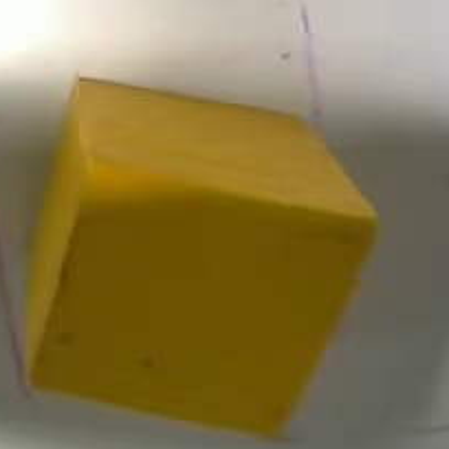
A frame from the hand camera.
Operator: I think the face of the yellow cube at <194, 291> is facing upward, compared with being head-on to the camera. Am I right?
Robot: no
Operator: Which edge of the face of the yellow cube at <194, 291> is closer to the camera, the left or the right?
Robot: left
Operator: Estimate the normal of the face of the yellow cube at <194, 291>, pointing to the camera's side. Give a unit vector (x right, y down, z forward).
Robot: (0.19, 0.42, -0.89)
